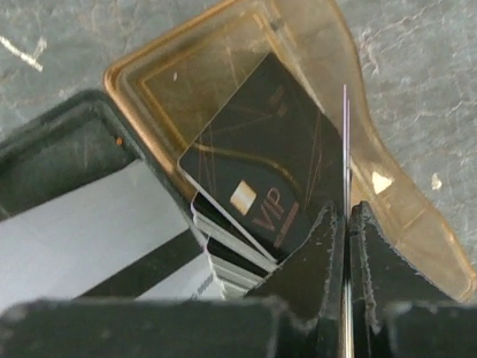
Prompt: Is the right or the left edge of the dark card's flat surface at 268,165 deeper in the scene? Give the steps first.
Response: Normal (right, down, forward): x=0.63, y=-0.28, z=-0.72
Result: right

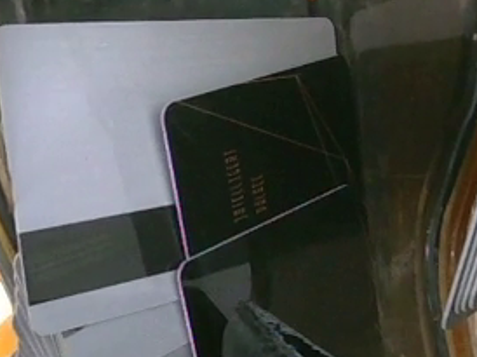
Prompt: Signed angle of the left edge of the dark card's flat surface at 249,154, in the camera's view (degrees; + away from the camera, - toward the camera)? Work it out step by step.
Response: Normal (right, down, forward): x=0.72, y=0.06, z=-0.69
Result: -47

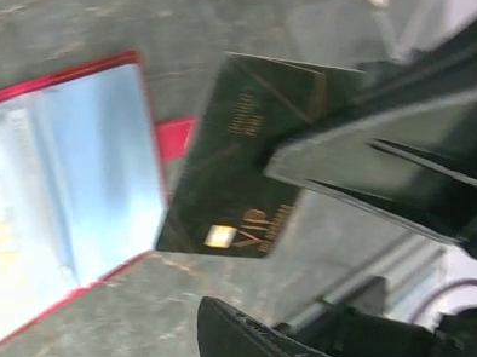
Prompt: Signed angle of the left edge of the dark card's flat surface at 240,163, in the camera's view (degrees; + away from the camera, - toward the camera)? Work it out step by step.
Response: Normal (right, down, forward): x=0.32, y=0.49, z=-0.81
Result: -22

